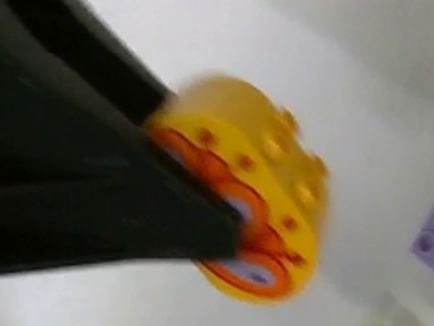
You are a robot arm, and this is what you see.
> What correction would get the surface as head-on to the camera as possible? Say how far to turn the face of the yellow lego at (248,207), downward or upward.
turn it up by 26 deg
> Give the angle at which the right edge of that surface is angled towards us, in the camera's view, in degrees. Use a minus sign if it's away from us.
16
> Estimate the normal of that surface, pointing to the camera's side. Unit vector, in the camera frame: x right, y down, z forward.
[-0.28, 0.37, -0.88]
